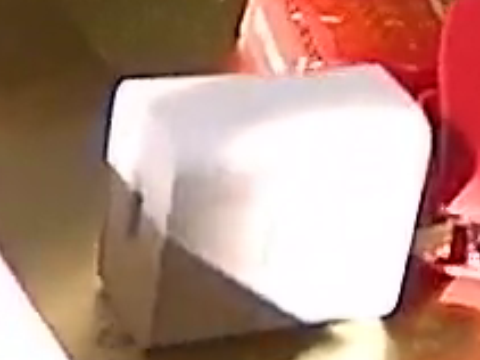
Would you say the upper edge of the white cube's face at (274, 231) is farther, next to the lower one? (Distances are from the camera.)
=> no
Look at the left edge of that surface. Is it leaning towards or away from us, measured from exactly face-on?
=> towards us
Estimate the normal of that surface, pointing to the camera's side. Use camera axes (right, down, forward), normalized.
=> [0.38, 0.41, -0.83]
